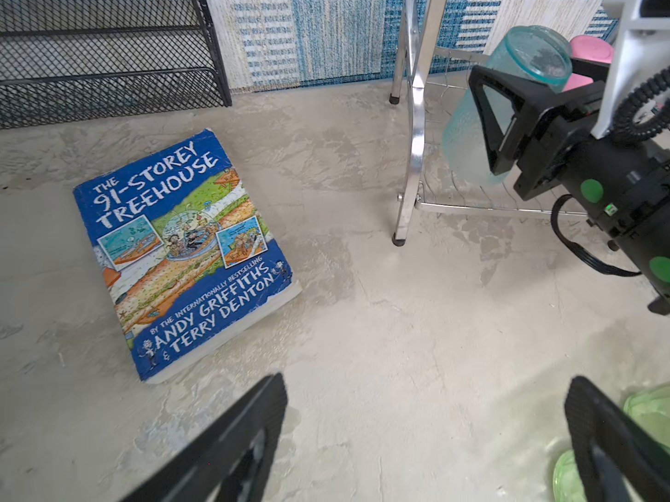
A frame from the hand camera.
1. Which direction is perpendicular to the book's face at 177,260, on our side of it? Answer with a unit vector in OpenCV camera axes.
x=-0.10, y=-0.38, z=-0.92
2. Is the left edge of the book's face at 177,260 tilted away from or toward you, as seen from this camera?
away
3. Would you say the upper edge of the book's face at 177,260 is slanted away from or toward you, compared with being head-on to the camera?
away
